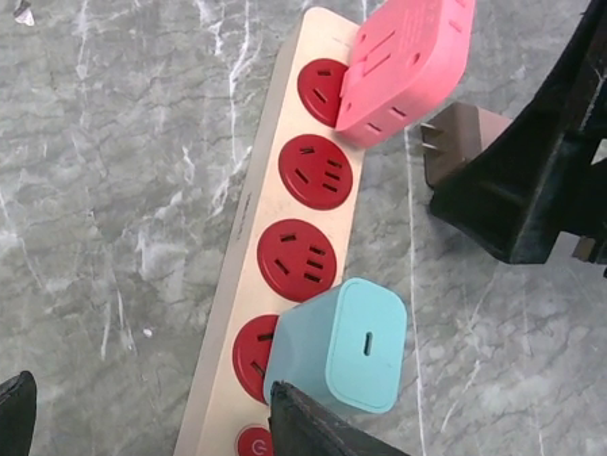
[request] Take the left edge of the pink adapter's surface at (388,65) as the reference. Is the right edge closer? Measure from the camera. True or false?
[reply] True
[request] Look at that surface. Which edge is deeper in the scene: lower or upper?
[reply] Upper
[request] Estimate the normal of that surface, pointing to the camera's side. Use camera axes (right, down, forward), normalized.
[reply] x=-0.78, y=-0.41, z=-0.48
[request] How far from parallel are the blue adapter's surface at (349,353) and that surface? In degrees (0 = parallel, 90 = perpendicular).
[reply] 80 degrees
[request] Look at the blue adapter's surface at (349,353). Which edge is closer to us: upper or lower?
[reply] Lower
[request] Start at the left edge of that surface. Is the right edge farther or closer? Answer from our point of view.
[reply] Farther
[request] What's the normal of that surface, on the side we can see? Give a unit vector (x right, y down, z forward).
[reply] x=0.46, y=-0.37, z=-0.81
